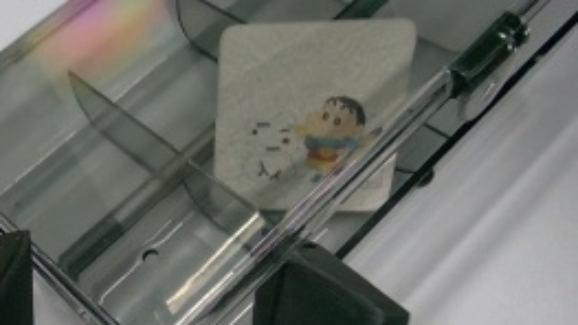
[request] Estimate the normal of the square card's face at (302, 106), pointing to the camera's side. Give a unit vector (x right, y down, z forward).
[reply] (0.21, 0.12, -0.97)
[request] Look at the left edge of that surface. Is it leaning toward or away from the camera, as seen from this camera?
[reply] Toward
